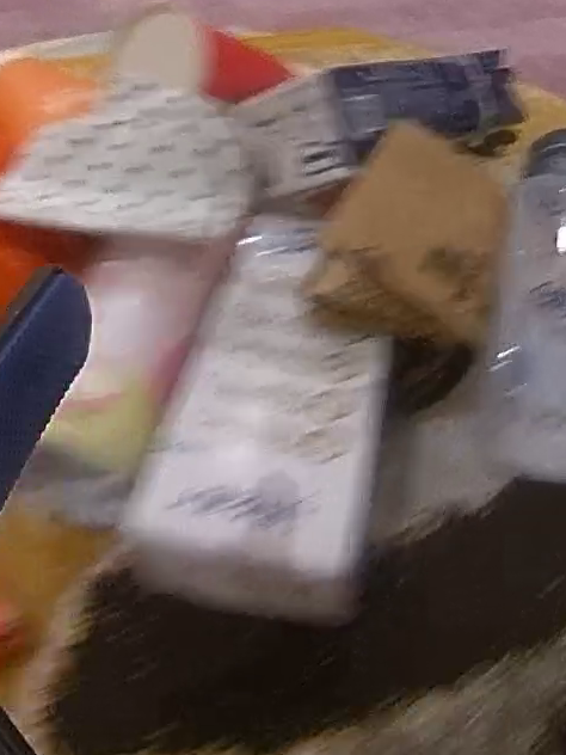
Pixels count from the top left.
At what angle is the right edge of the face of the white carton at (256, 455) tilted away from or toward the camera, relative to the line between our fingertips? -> 4 deg away
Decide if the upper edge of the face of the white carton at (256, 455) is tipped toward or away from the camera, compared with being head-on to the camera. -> away
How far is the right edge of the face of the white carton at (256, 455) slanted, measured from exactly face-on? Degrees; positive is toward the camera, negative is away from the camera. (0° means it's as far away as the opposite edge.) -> 3
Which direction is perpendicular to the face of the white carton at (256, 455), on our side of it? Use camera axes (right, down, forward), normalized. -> (-0.01, -0.64, -0.77)
